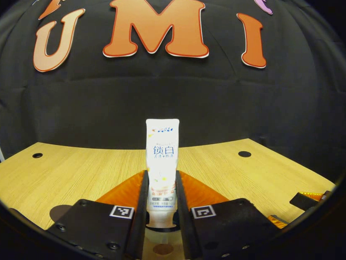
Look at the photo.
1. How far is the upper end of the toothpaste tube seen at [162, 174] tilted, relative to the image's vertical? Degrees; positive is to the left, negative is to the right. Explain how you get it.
Ends: upper [163, 118]; lower [160, 228]
Result: -2
